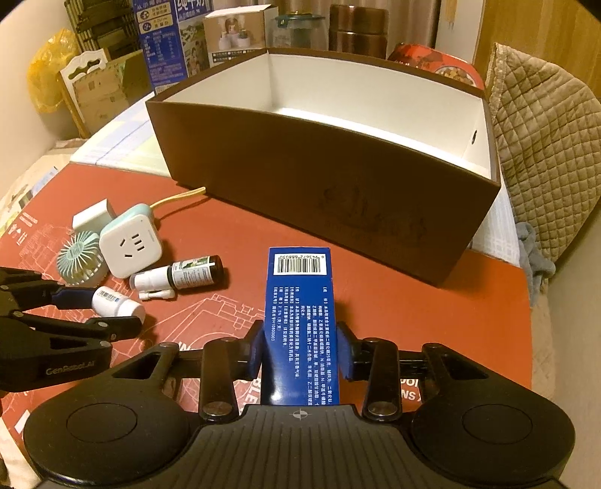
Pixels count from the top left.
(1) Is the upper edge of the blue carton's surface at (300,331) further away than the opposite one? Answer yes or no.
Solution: Yes.
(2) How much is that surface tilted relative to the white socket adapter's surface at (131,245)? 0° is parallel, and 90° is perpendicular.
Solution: 49 degrees.
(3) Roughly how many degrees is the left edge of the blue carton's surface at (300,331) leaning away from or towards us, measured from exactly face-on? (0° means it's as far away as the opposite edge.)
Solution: Away by 1 degree.
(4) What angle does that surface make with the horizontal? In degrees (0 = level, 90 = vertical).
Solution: 2 degrees.
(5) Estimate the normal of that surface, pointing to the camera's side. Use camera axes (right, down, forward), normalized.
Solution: [-0.01, -0.64, -0.77]
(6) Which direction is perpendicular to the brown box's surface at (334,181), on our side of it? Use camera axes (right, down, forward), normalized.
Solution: [-0.48, 0.70, -0.52]
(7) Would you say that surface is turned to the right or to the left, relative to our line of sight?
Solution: Left.
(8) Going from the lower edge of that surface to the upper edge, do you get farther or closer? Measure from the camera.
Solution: Closer.
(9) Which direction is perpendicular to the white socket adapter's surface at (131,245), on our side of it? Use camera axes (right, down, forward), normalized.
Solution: [0.41, 0.06, -0.91]
